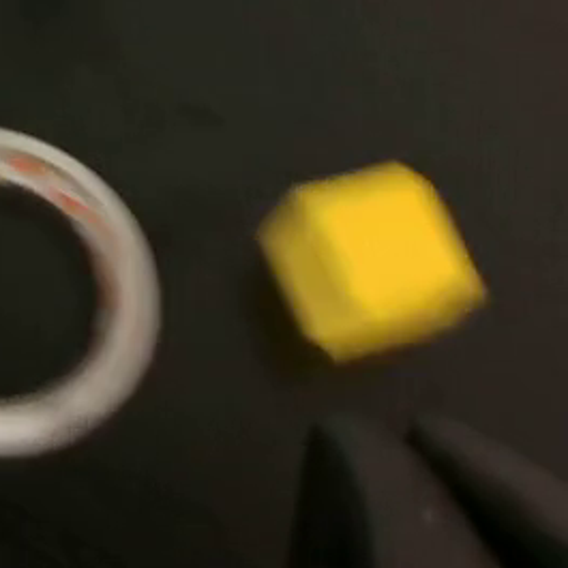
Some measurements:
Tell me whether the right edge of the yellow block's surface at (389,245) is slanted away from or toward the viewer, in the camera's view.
away
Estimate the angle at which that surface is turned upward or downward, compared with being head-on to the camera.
up by 23°
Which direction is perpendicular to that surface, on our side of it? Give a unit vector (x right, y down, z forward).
x=0.32, y=-0.33, z=-0.89
